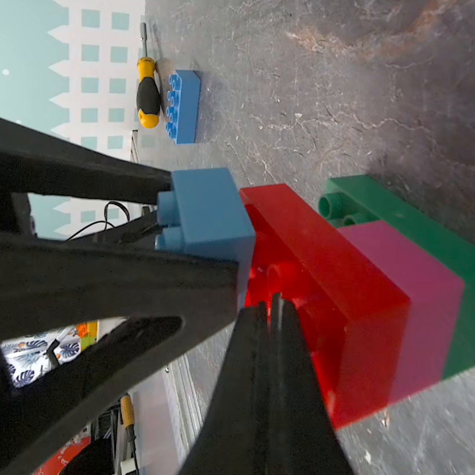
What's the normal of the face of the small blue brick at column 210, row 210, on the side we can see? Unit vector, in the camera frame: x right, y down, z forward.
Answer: [0.08, -0.71, -0.70]
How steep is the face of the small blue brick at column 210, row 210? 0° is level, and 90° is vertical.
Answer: 85 degrees
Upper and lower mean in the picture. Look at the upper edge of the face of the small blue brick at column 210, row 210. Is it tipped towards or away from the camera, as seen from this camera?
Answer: away from the camera
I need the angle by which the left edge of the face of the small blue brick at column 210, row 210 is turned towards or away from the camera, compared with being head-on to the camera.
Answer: 4 degrees towards the camera
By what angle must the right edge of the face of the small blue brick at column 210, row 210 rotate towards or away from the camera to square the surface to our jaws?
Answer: turn it 7 degrees towards the camera
